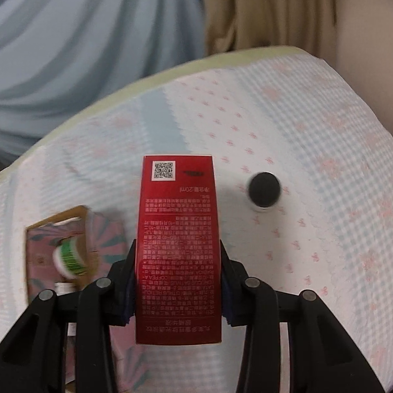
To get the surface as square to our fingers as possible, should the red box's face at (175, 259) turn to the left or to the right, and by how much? 0°
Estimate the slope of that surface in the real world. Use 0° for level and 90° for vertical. 15°
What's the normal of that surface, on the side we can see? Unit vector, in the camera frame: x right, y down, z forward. x=0.11, y=-0.33, z=-0.94
